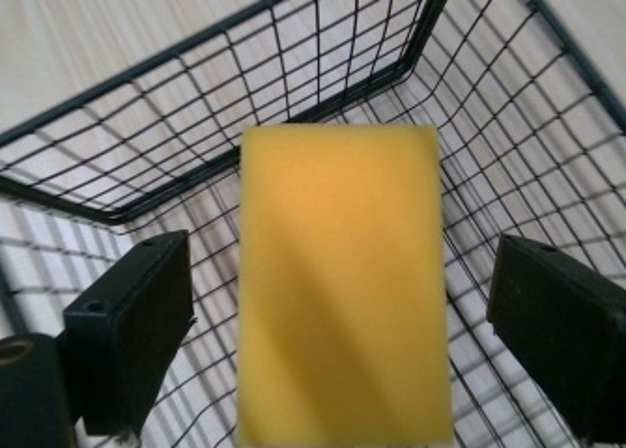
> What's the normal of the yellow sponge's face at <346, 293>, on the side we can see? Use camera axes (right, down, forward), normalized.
[0.02, -0.17, -0.99]
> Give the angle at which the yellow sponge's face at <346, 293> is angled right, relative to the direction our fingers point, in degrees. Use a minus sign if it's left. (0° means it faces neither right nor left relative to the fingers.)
-1
